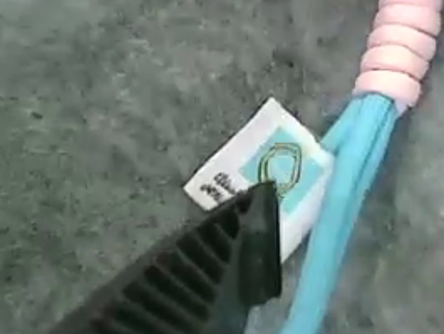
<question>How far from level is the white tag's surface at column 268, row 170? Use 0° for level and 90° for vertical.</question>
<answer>2°.</answer>
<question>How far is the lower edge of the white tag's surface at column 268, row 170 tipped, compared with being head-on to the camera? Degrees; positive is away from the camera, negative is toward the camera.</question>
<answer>6</answer>
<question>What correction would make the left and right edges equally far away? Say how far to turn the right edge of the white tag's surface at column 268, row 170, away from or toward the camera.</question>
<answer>Turn it away from the camera by 3°.</answer>
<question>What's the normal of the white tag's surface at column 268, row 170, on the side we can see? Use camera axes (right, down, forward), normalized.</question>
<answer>[-0.11, 0.10, -0.99]</answer>
